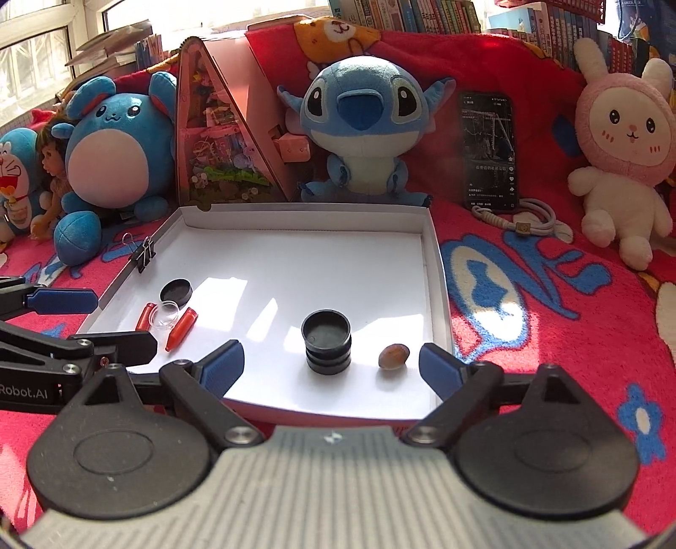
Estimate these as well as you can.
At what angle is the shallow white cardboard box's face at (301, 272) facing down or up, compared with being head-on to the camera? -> 47 degrees up
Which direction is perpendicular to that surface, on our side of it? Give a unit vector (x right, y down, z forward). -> (-0.05, -0.73, -0.69)
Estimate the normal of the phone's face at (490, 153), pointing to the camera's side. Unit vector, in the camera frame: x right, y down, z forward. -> (-0.27, 0.21, -0.94)
